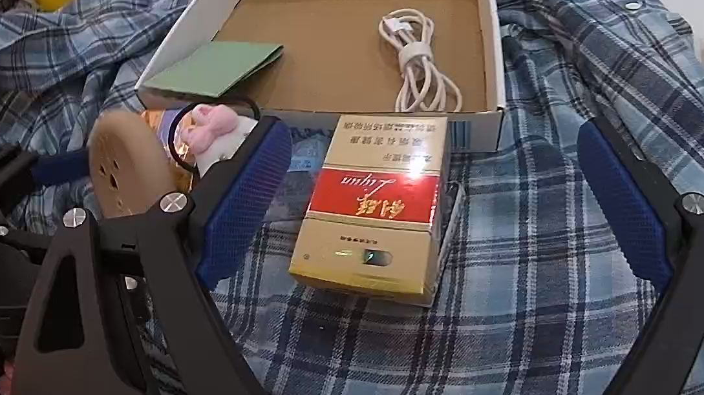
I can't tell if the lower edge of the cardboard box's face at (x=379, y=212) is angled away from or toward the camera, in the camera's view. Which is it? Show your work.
Normal (right, down, forward): x=-0.29, y=-0.48, z=-0.83
Result: Toward the camera
